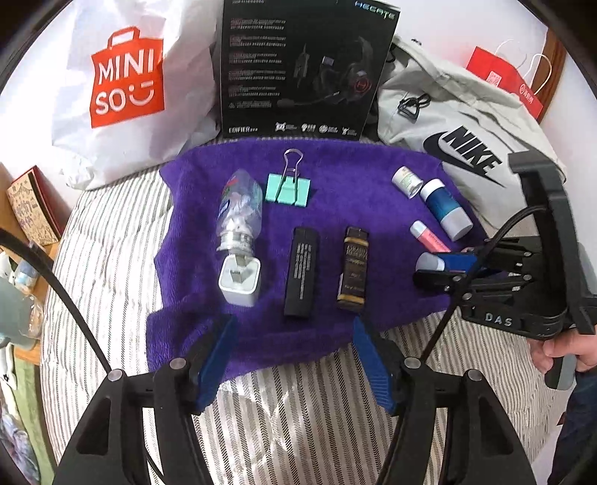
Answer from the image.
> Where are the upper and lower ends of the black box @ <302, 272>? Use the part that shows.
<307, 227> and <297, 317>
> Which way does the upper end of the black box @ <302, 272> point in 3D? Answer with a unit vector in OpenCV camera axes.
(0.11, -0.82, 0.56)
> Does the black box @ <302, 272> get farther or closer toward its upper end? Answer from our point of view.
Farther.
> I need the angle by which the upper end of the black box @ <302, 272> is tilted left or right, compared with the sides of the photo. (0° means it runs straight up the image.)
Right by 6 deg.
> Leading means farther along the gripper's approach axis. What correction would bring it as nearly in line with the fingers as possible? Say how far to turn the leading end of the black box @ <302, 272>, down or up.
Turn it down by 44 deg.
